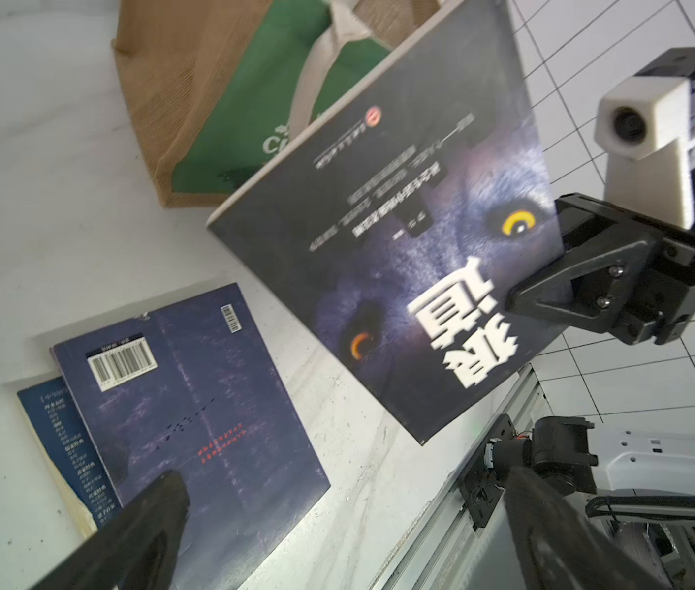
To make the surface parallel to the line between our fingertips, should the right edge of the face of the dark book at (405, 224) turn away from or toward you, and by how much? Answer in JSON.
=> {"turn": "toward", "degrees": 14}
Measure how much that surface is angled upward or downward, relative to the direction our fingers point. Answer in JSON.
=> {"direction": "down", "degrees": 2}
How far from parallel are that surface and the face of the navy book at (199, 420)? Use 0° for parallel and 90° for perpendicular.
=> 52°.
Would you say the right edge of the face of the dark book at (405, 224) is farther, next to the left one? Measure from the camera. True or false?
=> True.
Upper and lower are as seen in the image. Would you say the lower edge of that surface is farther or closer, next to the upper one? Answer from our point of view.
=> Farther.
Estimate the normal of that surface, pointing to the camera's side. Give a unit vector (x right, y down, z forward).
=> [0.28, 0.47, -0.84]
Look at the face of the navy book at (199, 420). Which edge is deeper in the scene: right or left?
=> Right.
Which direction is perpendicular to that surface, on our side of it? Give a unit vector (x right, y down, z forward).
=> [0.64, -0.32, -0.70]
